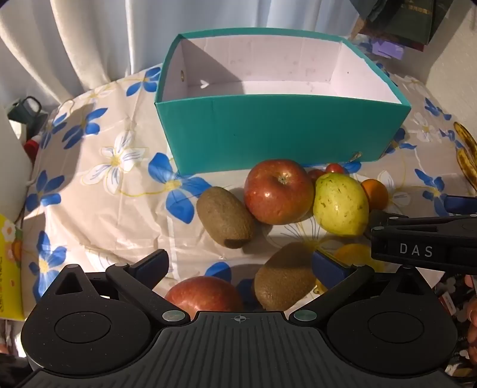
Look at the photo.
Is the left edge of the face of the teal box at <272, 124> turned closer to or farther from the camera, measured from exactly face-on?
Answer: closer
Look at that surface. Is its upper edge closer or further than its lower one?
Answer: closer
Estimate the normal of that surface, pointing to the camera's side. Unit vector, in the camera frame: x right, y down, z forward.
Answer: x=0.10, y=0.86, z=-0.49
